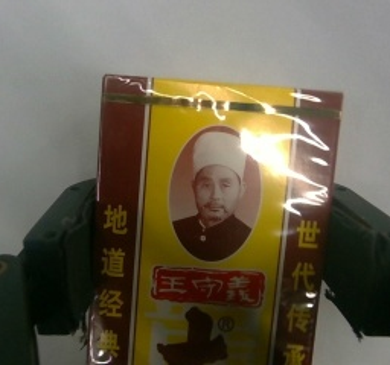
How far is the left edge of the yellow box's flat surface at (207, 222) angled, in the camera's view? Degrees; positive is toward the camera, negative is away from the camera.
4

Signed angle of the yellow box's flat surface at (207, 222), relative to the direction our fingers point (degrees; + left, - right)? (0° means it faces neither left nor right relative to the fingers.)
2

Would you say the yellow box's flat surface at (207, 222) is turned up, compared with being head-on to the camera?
no

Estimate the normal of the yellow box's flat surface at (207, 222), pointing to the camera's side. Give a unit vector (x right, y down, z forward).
[0.04, 0.08, -1.00]

